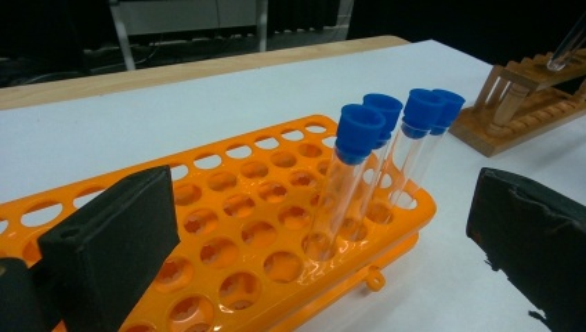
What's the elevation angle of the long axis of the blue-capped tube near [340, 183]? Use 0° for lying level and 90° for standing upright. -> 86°
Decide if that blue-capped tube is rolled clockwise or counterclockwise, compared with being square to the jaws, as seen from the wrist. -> Clockwise
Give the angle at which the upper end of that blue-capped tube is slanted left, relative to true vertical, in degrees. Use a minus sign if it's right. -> -3
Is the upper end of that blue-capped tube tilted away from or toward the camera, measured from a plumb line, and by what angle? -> Away by 2°
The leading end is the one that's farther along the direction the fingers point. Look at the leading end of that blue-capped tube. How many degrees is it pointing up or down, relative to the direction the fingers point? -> Down by 68°
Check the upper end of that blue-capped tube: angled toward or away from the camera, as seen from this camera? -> Toward
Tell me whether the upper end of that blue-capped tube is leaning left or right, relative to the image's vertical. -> Right
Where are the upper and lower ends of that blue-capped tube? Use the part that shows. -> [368, 107] and [312, 258]
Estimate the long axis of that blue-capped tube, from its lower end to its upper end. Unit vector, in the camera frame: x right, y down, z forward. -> x=0.17, y=-0.76, z=-0.63
